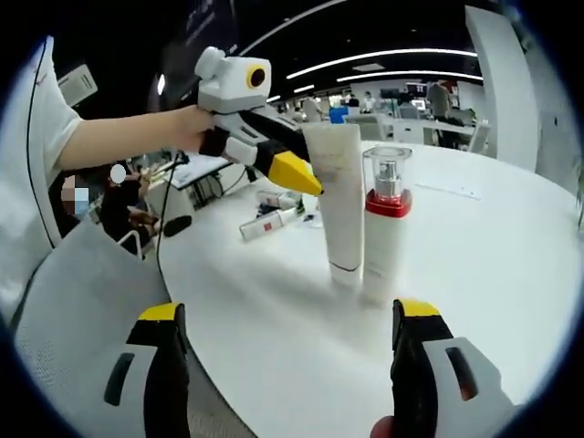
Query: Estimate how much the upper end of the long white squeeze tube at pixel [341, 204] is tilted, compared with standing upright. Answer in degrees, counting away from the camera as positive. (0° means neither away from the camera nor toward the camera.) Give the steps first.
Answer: Ends: upper [329, 120]; lower [347, 289]
Axis, lower to upper (right, down, forward): x=-0.21, y=-0.86, z=-0.46
Up: x=-0.21, y=-0.85, z=-0.49
Result: 2
